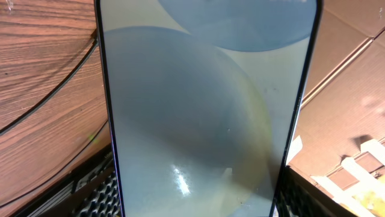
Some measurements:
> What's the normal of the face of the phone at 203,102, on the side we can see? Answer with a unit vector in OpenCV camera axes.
[-0.02, 0.34, -0.94]
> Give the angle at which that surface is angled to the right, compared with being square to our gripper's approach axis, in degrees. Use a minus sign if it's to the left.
-1
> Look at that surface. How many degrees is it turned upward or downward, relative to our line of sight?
18° down
